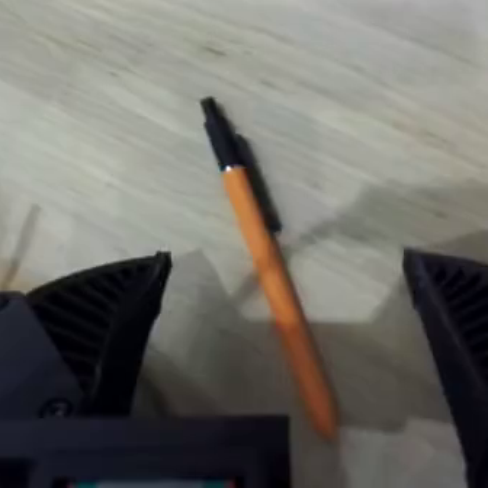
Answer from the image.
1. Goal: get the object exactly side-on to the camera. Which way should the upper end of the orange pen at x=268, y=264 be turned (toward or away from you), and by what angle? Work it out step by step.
Ends: upper x=207, y=97; lower x=332, y=438
Axis, lower to upper (right, down, forward): x=-0.34, y=-0.93, z=0.11
Result: turn it toward me by 4°
